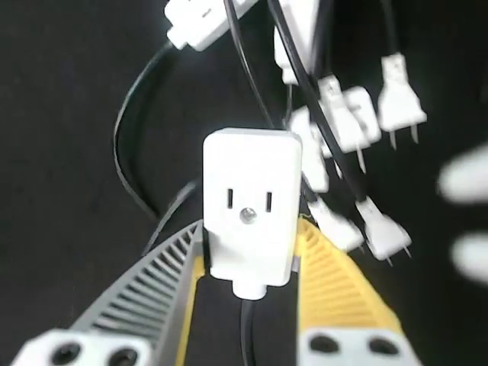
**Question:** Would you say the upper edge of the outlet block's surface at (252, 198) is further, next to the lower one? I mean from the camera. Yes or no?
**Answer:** no

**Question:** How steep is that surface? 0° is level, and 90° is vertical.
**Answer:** 5°

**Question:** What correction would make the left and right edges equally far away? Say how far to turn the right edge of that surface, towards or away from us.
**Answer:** turn it away from us by 8°

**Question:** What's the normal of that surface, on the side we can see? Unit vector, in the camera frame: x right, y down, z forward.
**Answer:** [-0.16, 0.22, -0.96]

